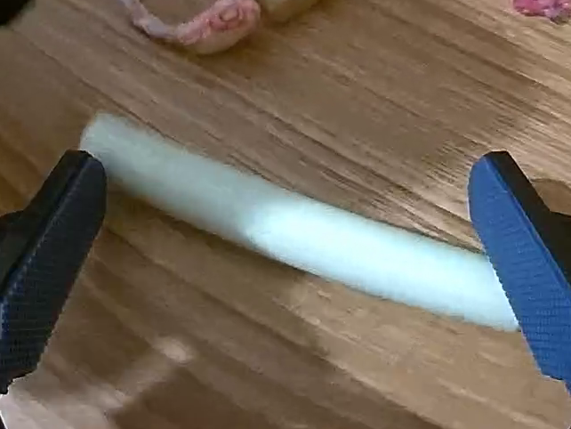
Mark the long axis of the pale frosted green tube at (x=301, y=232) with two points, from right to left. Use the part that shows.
(x=526, y=307) and (x=83, y=133)

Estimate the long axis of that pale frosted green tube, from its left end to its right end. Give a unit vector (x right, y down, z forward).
x=0.92, y=0.38, z=-0.13

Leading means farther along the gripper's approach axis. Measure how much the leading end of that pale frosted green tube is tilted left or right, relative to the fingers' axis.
70° left

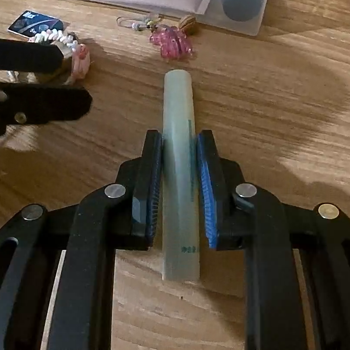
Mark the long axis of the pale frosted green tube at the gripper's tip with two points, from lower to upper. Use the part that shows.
(x=180, y=280) and (x=178, y=69)

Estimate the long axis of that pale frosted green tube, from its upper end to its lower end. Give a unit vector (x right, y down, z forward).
x=0.00, y=0.96, z=-0.28

